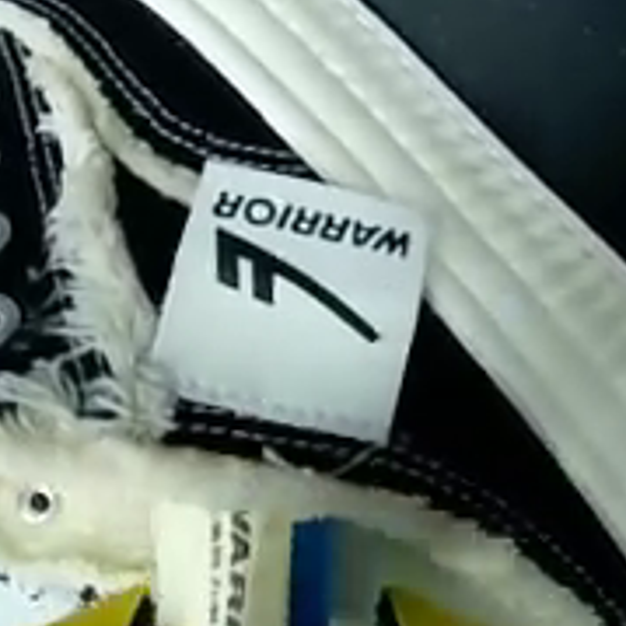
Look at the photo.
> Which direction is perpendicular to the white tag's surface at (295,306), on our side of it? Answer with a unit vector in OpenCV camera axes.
(-0.11, -0.25, -0.96)
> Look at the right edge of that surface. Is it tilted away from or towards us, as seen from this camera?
Towards us.
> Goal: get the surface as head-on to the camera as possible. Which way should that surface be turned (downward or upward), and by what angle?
Turn it 15° downward.
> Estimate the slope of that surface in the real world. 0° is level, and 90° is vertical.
64°.
